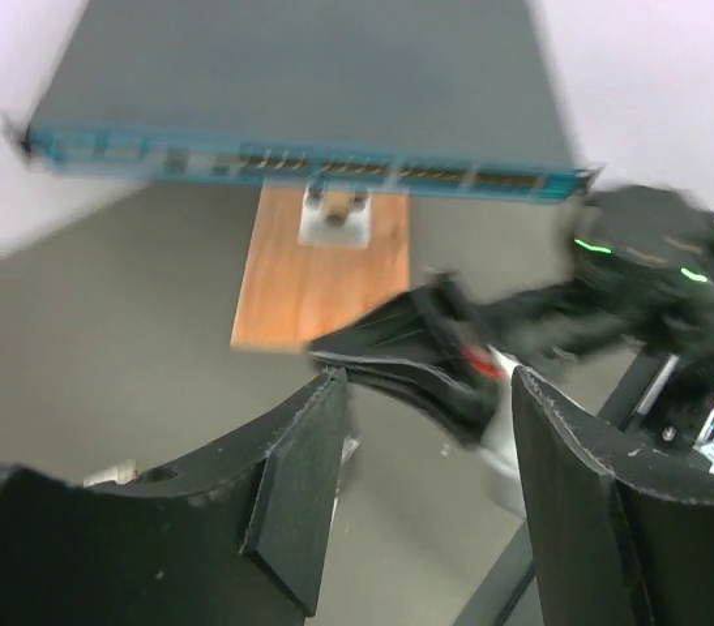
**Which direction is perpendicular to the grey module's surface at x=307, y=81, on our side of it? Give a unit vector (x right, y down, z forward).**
(0.05, -0.48, -0.88)

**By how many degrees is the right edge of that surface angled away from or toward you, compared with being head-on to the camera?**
0 degrees

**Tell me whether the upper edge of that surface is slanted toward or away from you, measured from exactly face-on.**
away

